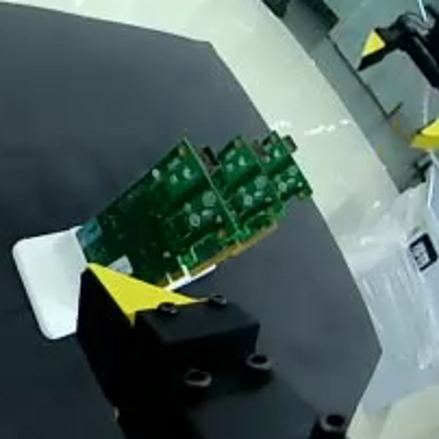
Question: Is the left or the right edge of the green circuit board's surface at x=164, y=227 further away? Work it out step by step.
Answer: Normal (right, down, forward): (-0.45, 0.17, -0.88)
Result: left

